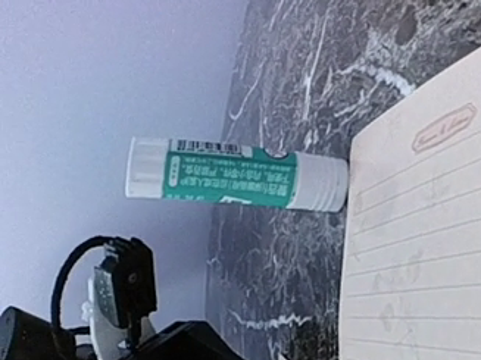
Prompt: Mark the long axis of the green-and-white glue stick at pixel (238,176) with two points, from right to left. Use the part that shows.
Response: (347,191) and (127,165)

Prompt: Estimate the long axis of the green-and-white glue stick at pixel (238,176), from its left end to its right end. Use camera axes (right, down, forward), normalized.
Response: x=0.98, y=0.14, z=0.11

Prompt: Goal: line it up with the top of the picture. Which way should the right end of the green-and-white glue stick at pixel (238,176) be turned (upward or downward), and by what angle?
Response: Turn it upward by 7°.

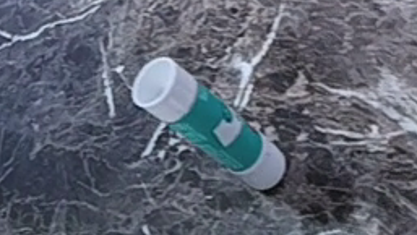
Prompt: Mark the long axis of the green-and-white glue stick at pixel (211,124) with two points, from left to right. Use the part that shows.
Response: (140,71) and (279,181)

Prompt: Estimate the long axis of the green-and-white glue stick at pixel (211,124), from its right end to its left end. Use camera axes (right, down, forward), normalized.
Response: x=-0.60, y=-0.47, z=-0.64

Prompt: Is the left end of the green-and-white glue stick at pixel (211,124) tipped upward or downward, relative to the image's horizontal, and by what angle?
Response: Upward by 38°.

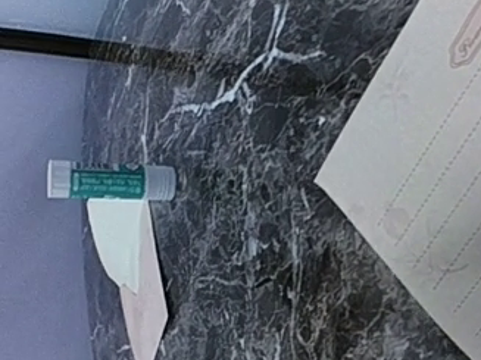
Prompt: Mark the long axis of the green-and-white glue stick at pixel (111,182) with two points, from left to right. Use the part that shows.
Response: (47,180) and (175,185)

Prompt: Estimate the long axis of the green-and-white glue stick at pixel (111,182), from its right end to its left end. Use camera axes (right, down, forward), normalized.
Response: x=-0.91, y=-0.05, z=-0.42

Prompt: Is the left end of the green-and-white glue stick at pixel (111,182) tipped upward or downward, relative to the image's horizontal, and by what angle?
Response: Upward by 2°.

